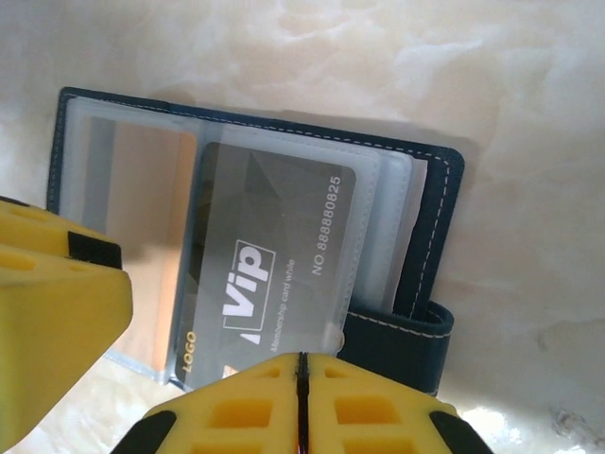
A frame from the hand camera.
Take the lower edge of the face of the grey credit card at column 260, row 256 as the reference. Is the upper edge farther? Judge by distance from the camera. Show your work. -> Normal (right, down, forward): x=-0.43, y=0.08, z=-0.90
Result: No
